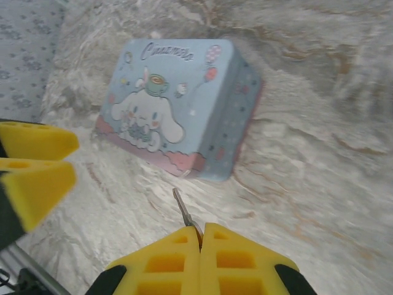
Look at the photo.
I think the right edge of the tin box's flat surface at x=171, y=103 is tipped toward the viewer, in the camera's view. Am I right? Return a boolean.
True

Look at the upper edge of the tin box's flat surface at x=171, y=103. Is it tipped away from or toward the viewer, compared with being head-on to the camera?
Away.

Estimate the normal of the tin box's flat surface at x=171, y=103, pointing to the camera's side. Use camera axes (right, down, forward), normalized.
[-0.60, -0.19, -0.78]

